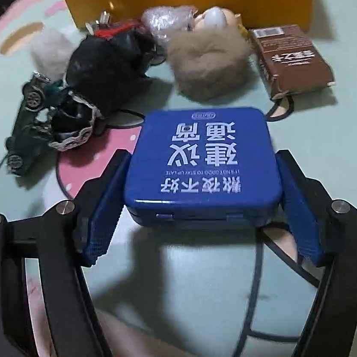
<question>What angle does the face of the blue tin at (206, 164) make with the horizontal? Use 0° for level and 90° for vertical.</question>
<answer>9°.</answer>
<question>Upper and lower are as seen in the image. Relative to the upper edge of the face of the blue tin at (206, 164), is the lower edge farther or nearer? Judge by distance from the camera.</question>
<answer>Nearer.</answer>
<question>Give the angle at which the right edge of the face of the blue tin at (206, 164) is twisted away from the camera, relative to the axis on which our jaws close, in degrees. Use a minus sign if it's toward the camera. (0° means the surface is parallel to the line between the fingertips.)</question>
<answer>-5</answer>
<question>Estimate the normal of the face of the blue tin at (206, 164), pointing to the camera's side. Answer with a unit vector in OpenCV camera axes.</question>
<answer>[-0.14, -0.55, -0.82]</answer>
